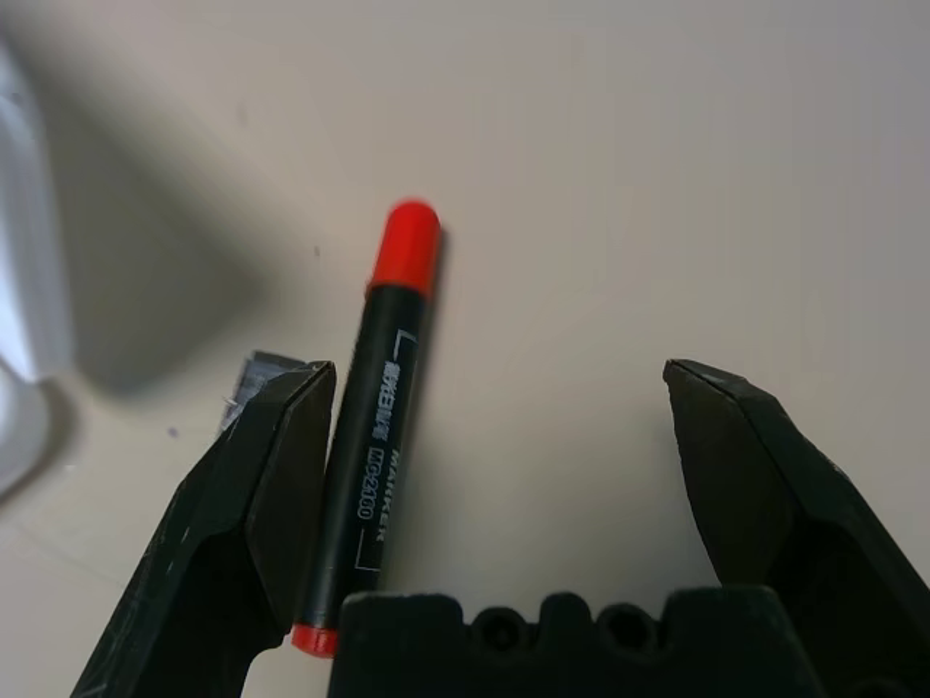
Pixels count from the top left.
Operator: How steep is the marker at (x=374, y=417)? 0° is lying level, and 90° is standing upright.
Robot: 0 degrees
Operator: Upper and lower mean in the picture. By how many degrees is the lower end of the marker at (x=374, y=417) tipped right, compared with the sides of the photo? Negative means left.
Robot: -11
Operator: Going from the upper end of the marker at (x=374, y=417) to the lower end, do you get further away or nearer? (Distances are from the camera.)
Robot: nearer
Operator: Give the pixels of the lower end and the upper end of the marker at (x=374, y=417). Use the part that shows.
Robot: (x=328, y=657) and (x=416, y=201)
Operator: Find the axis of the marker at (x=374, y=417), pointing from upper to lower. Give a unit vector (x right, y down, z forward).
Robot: [-0.13, 0.91, -0.38]
